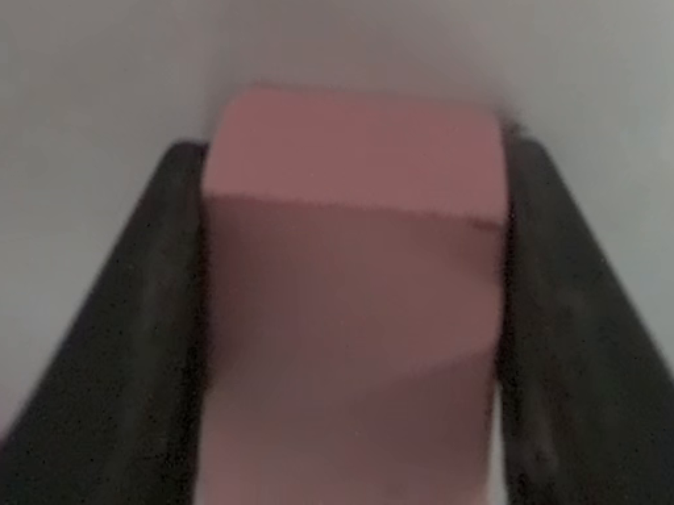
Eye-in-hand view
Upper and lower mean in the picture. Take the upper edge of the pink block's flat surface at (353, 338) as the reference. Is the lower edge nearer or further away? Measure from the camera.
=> Further away
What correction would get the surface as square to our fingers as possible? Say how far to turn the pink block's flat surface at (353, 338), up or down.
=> Turn it 16 degrees down
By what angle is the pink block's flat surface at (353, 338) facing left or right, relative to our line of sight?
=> 4 degrees left
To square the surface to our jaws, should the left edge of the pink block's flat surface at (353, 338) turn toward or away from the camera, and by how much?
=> Turn it 3 degrees toward the camera
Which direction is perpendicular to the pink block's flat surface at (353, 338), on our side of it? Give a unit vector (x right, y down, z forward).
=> [-0.07, 0.65, -0.75]
